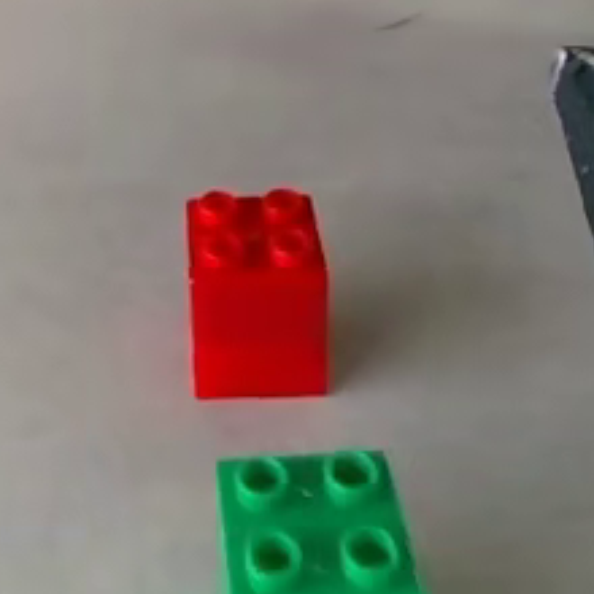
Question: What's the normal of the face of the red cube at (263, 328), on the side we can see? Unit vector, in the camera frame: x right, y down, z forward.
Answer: (0.12, 0.51, -0.85)

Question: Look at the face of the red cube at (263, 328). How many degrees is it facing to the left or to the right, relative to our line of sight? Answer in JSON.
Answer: {"direction": "right", "degrees": 6}

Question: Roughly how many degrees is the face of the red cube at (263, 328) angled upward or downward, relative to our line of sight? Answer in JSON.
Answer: {"direction": "down", "degrees": 32}

